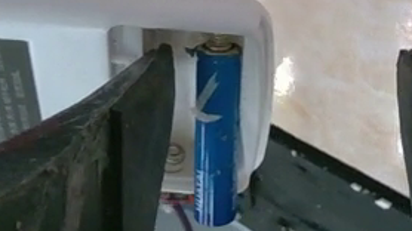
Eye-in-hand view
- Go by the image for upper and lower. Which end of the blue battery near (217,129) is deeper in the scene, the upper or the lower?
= lower
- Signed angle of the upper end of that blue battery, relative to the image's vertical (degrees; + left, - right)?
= -2
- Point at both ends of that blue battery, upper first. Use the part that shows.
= (220,39) and (213,225)
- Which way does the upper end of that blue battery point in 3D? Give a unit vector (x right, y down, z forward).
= (0.02, -0.91, -0.42)
